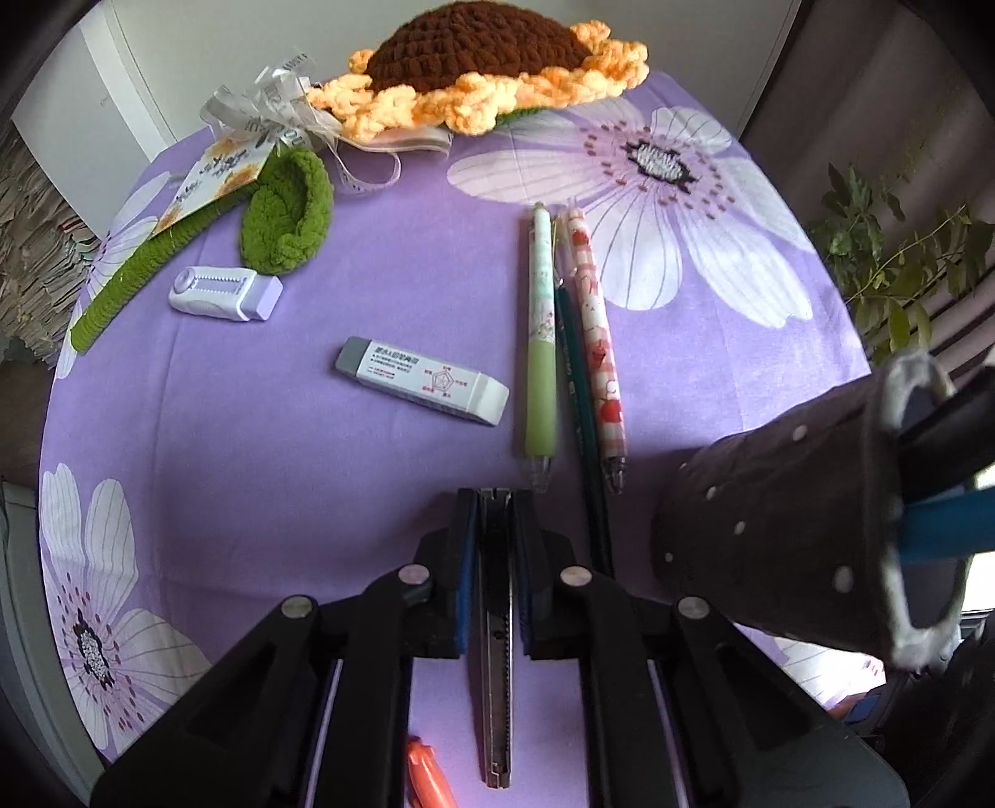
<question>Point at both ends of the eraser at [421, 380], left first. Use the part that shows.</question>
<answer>[338, 351] and [505, 409]</answer>
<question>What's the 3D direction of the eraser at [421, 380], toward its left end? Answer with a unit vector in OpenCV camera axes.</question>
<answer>x=-0.94, y=-0.33, z=0.05</answer>
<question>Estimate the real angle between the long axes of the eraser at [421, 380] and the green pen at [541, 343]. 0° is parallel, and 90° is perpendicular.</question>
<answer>73 degrees</answer>
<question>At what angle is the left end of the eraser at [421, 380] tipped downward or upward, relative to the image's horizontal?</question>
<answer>up by 19 degrees</answer>
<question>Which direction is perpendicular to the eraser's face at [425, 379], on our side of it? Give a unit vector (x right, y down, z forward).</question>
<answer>x=0.03, y=-0.26, z=-0.96</answer>
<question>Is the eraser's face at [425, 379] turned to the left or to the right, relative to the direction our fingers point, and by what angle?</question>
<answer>right by 2 degrees</answer>
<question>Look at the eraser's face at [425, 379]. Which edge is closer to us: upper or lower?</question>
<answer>lower</answer>
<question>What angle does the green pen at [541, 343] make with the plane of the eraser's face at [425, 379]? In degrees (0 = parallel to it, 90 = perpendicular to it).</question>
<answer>2 degrees</answer>
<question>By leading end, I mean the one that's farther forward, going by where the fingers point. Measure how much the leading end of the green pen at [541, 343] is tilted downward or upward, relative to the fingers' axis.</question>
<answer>up by 58 degrees</answer>
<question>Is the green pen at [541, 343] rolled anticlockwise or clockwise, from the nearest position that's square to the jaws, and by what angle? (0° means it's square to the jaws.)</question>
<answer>clockwise by 3 degrees</answer>
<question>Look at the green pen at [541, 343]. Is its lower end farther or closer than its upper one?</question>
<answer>closer</answer>
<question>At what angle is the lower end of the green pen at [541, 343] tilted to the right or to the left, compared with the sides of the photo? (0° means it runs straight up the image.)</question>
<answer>0 degrees</answer>
